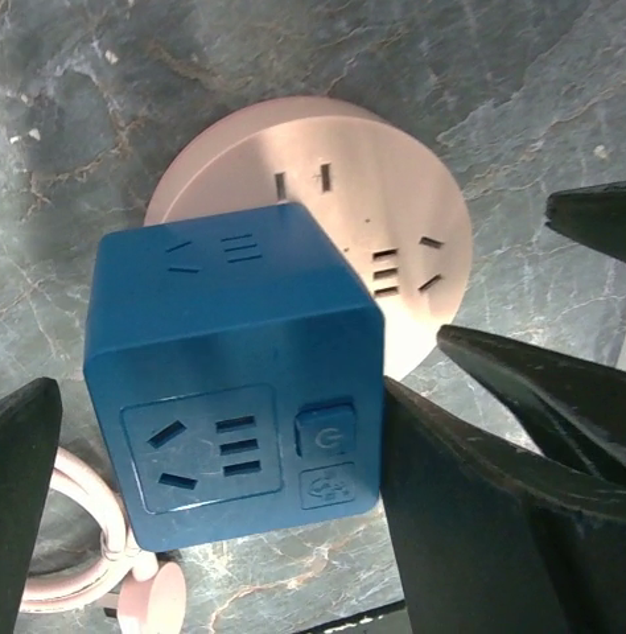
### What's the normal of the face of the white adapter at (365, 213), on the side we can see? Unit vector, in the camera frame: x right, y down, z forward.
x=0.27, y=0.48, z=-0.83

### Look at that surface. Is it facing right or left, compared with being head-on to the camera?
Right.

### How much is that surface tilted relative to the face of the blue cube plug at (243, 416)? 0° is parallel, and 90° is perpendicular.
3 degrees.

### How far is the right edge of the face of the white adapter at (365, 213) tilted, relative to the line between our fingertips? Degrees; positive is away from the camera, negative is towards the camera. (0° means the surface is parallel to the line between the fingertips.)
8

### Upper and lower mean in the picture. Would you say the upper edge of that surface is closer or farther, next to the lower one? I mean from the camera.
Closer.

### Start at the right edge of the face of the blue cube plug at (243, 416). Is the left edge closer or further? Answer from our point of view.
Closer.

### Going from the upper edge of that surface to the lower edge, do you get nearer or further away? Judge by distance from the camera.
Further away.

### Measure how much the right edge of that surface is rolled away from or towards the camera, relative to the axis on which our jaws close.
Away by 7 degrees.

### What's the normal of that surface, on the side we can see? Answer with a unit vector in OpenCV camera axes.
x=0.27, y=0.44, z=-0.86

